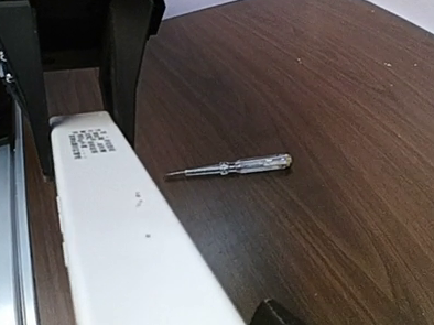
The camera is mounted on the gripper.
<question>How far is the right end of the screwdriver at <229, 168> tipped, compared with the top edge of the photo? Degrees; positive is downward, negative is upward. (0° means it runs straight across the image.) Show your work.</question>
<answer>Ends: right <292, 160>; left <165, 176>
Result: -7</answer>
